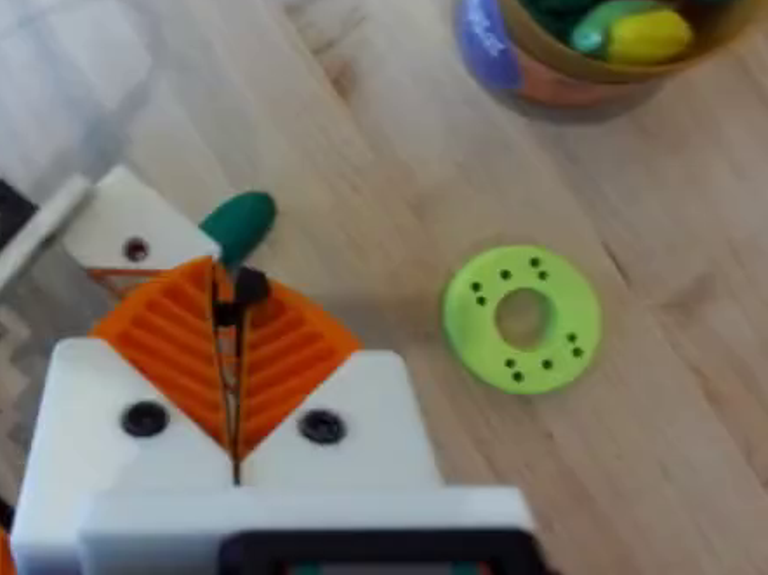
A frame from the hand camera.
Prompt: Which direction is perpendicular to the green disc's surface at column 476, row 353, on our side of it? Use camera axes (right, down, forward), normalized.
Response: x=0.20, y=-0.01, z=-0.98

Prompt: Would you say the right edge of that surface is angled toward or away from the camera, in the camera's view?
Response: Away from the camera

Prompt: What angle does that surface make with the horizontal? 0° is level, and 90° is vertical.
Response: 0°

